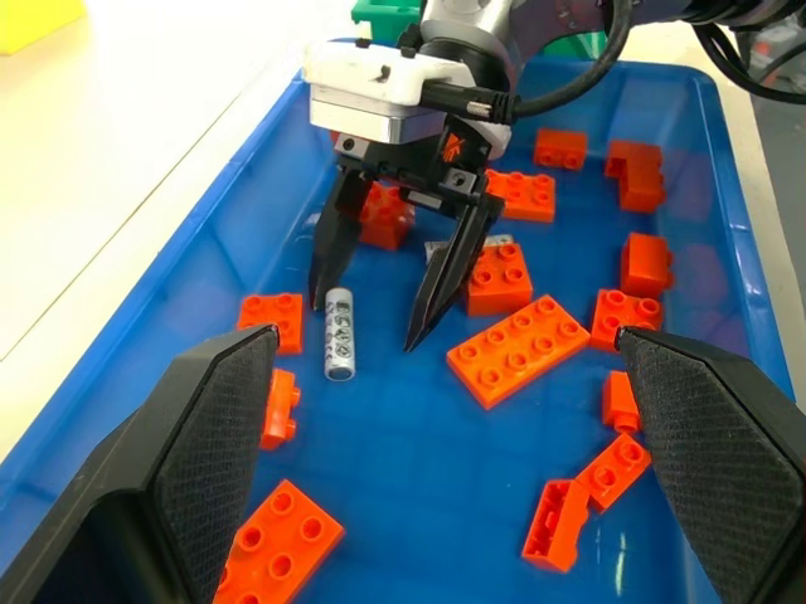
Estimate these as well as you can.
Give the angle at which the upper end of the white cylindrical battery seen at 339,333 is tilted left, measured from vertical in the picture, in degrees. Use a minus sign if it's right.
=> 1
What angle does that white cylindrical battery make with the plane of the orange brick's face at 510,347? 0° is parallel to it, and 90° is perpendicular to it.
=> 0 deg.
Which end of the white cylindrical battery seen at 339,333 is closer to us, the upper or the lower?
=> Lower.
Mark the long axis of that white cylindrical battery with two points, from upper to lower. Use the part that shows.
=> 338,287 and 340,380
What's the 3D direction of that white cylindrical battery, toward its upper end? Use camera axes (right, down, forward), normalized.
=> [-0.09, -0.81, 0.58]
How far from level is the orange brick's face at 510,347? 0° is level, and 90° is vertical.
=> 2 deg.
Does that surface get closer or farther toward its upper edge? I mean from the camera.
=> Farther.
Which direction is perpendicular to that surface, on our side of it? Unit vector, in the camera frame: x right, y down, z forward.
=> [-0.05, -0.58, -0.81]
